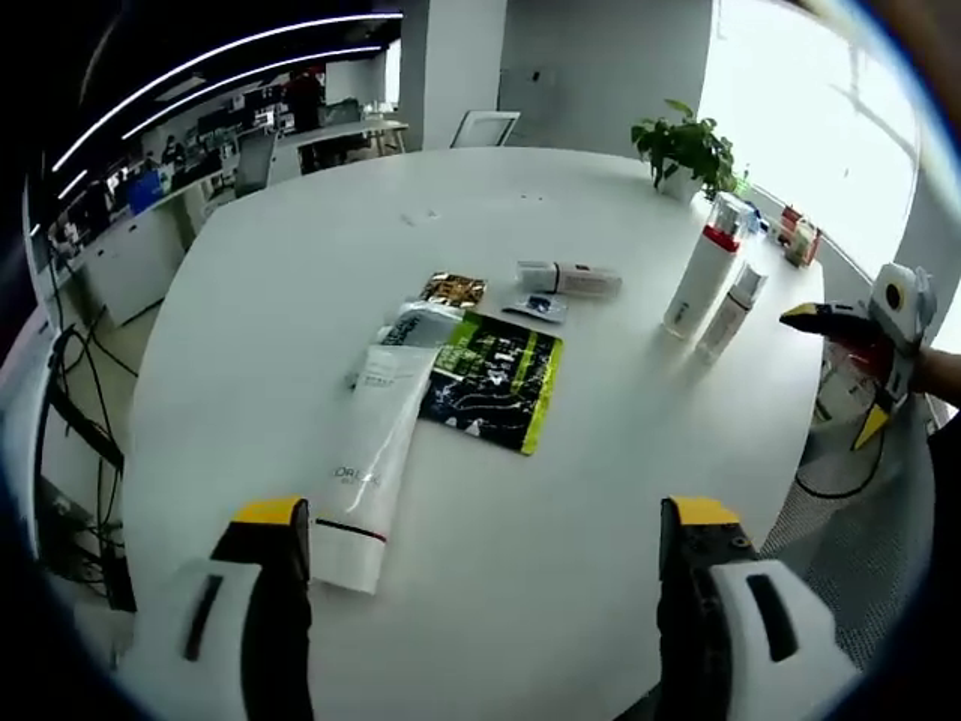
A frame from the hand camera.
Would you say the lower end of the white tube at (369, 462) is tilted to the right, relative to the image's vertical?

Nope.

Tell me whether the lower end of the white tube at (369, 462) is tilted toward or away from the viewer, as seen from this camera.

Toward the viewer.

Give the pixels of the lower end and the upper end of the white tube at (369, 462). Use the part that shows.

(341, 586) and (407, 338)

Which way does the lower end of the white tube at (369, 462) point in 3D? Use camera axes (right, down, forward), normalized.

x=-0.04, y=0.66, z=-0.75

